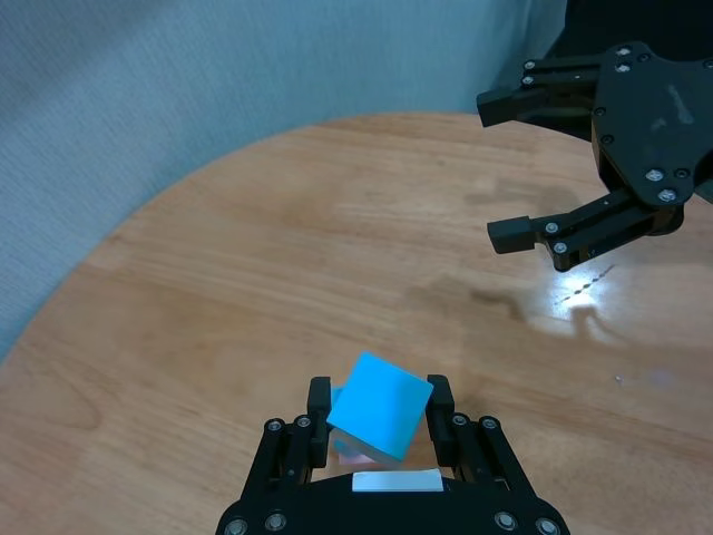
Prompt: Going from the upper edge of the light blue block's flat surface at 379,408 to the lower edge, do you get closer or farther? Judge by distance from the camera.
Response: Closer.

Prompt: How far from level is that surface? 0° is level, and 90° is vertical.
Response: 9 deg.

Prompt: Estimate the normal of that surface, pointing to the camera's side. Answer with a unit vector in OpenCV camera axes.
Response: x=0.02, y=-0.50, z=-0.87

